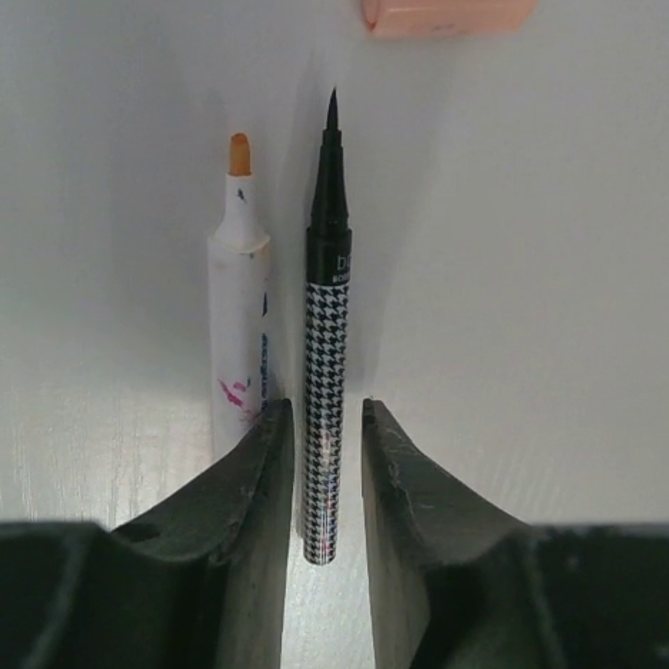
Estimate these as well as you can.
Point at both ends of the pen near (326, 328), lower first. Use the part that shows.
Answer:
(319, 564) and (333, 92)
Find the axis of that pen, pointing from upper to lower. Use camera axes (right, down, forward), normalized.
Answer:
(-0.03, 0.90, 0.43)
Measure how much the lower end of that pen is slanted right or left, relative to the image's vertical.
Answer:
2° left
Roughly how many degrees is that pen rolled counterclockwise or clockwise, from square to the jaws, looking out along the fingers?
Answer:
2° clockwise
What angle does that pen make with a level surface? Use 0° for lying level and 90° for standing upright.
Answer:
3°
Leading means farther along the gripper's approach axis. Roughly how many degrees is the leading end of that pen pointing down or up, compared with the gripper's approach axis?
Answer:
65° up
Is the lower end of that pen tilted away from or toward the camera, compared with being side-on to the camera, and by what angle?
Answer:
29° away
